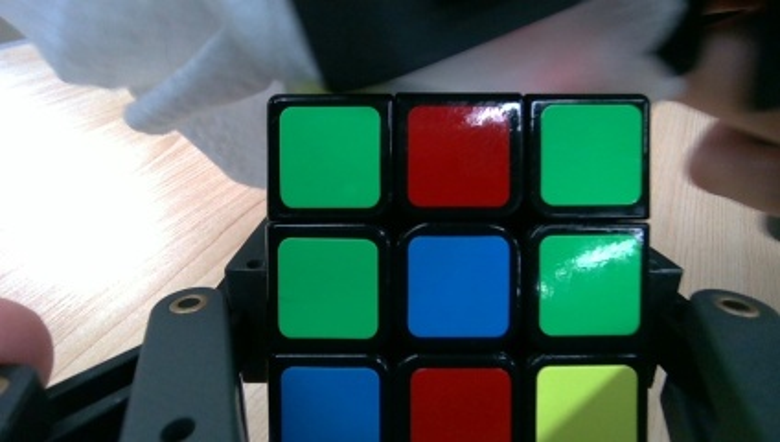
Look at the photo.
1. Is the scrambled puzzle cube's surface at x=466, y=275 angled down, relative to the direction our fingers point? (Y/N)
N
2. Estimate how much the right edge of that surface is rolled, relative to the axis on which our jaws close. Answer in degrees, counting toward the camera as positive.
2
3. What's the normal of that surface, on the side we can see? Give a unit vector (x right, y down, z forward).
(-0.03, 0.07, -1.00)
